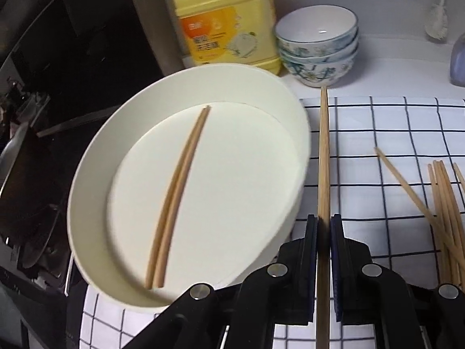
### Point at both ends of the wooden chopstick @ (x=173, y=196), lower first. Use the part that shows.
(x=153, y=290) and (x=207, y=104)

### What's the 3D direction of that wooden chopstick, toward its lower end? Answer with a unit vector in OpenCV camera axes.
x=-0.20, y=0.85, z=-0.49

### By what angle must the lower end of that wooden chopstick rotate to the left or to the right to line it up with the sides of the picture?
turn it 16 degrees to the right

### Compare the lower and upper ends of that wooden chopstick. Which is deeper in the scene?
the upper end

